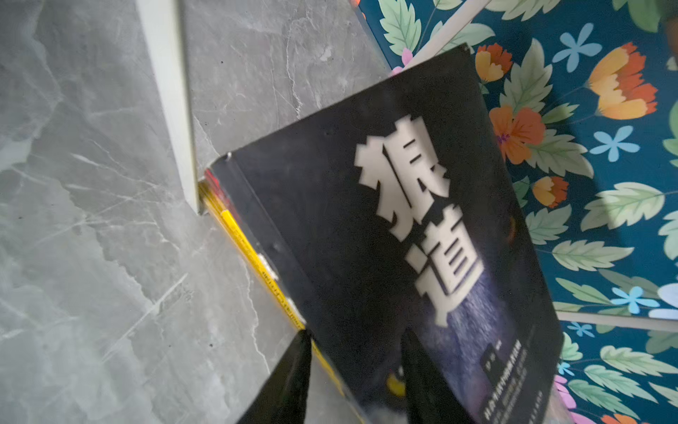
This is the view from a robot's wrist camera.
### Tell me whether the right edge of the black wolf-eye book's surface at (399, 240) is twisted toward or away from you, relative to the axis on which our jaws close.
away

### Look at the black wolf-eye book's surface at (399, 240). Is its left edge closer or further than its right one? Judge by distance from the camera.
closer

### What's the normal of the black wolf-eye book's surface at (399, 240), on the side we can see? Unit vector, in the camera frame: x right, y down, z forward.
[0.46, -0.08, -0.88]

